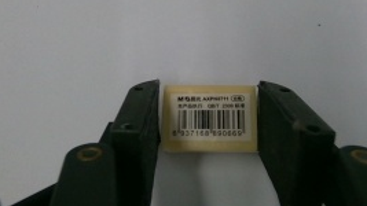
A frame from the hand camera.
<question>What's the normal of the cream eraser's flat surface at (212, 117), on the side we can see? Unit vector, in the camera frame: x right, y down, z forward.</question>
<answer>(-0.06, -0.15, -0.99)</answer>
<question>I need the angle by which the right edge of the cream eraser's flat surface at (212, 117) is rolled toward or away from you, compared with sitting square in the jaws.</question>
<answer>Toward me by 5 degrees</answer>
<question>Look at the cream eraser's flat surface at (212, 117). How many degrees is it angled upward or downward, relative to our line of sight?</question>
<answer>Upward by 6 degrees</answer>
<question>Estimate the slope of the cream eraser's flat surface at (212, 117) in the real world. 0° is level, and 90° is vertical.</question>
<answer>3 degrees</answer>
